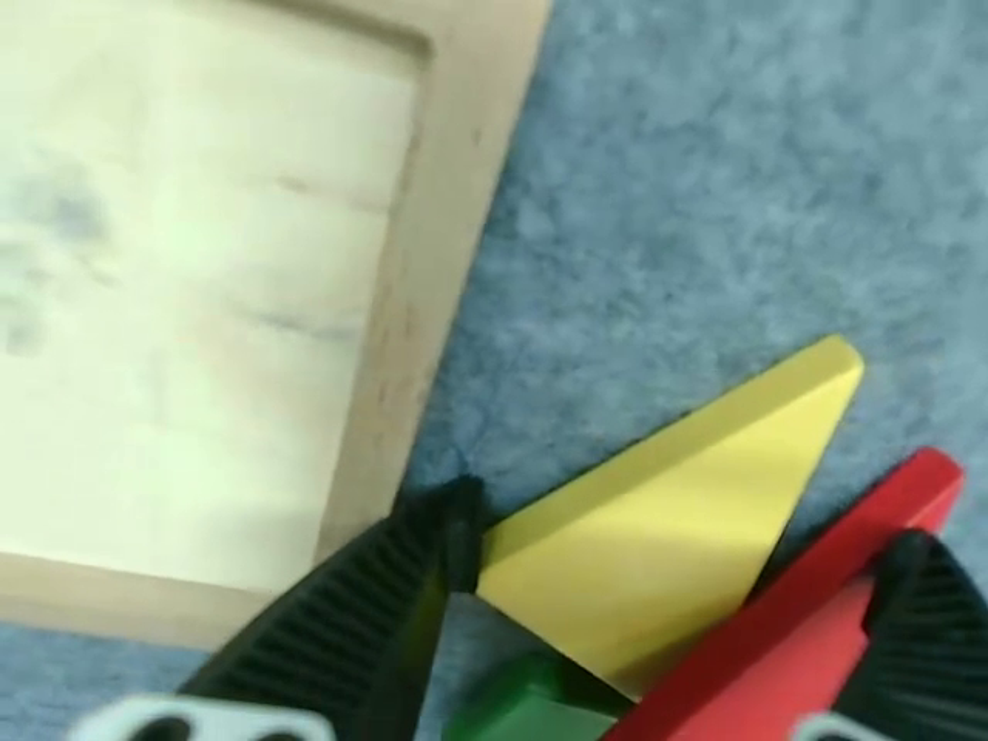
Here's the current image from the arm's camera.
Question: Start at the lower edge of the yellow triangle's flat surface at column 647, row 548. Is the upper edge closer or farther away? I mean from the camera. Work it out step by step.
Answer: Normal (right, down, forward): x=0.02, y=0.56, z=-0.83
Result: Closer.

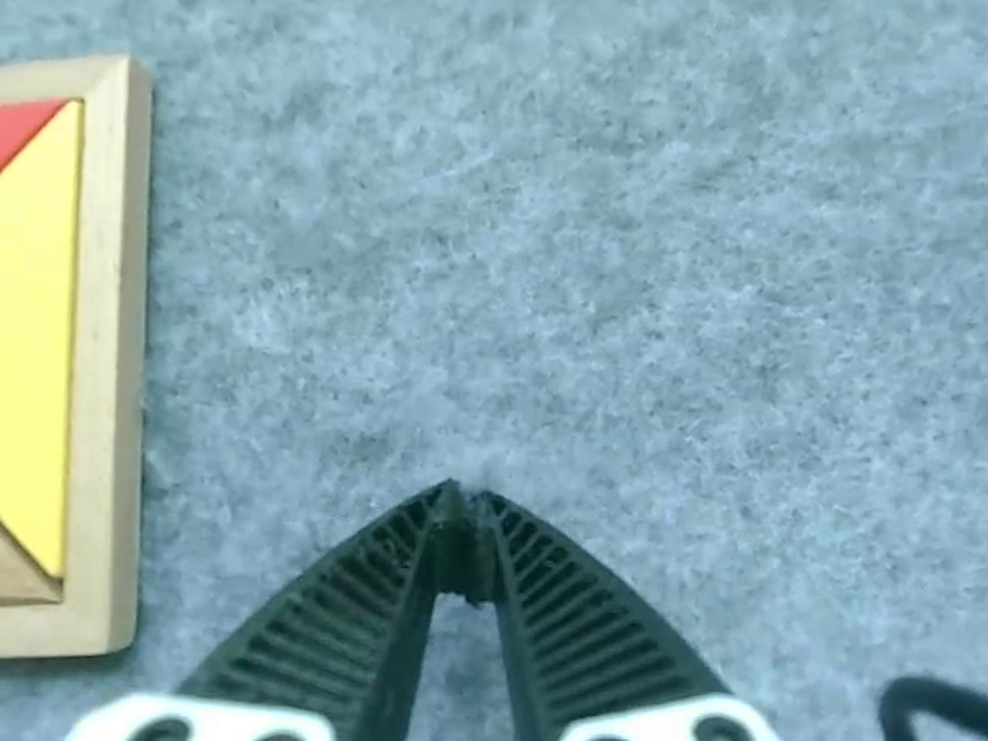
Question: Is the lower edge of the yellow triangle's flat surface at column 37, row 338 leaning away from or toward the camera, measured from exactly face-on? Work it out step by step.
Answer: Normal (right, down, forward): x=-0.08, y=-0.15, z=-0.99
Result: Toward the camera.

